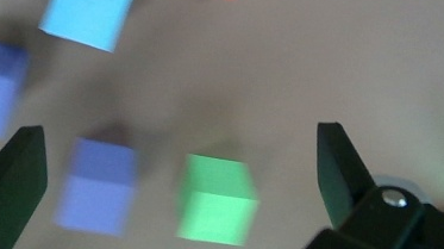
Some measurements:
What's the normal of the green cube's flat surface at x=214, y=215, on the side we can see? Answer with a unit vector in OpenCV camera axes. [0.15, 0.55, -0.82]
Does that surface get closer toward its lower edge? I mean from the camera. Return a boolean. false
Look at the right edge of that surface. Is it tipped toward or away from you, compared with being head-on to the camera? away
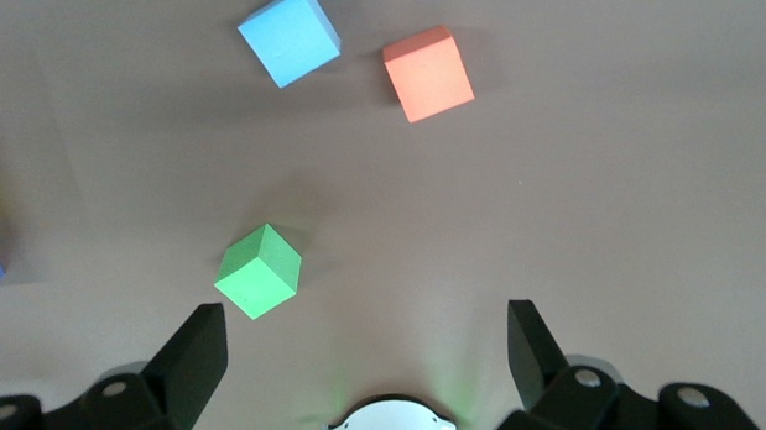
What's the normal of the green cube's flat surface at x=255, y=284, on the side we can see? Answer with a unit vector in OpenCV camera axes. [0.05, 0.54, -0.84]
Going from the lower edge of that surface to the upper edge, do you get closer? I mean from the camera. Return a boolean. true
